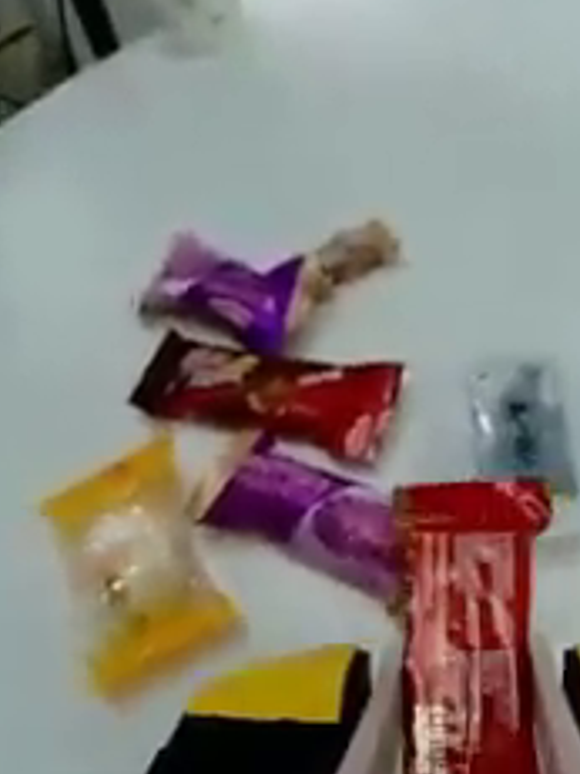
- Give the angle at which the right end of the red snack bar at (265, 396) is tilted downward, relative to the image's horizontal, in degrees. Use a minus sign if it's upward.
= 12
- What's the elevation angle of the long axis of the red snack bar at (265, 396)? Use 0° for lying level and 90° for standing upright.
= 1 degree
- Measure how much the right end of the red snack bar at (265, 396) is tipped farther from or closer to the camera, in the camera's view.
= closer by 30 degrees
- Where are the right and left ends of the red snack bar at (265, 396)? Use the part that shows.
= (396, 422) and (136, 366)
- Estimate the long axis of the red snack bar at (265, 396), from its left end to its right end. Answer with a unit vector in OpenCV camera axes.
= (0.88, 0.17, -0.45)
